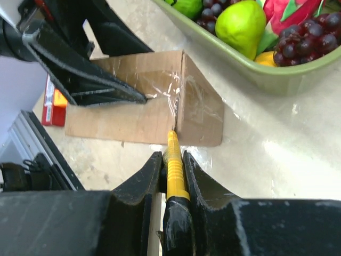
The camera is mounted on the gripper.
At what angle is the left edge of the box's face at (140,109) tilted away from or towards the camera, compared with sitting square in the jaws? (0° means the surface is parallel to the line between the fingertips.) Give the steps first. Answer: Normal (right, down, forward): (-0.41, -0.11, -0.90)
Line between the fingertips: (1.00, 0.00, -0.02)
Result: away by 23°
